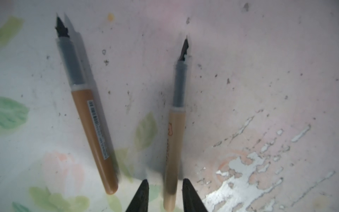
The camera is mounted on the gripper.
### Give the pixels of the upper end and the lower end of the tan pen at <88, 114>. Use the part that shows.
<56, 16> and <113, 193>

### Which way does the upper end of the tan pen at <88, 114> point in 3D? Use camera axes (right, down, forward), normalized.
[-0.20, -0.97, -0.12]

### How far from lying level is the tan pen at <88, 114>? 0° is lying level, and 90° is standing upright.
0 degrees.

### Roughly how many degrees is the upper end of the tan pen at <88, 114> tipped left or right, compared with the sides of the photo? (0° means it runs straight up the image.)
Left by 18 degrees.

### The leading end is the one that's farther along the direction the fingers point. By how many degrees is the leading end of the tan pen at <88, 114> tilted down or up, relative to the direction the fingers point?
Up by 74 degrees.

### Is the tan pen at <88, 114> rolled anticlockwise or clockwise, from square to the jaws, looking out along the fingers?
Anticlockwise.

